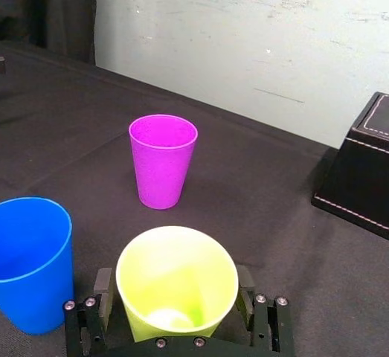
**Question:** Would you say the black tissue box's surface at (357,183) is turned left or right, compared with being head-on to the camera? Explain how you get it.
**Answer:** Normal (right, down, forward): (-0.56, 0.47, -0.68)
Result: left

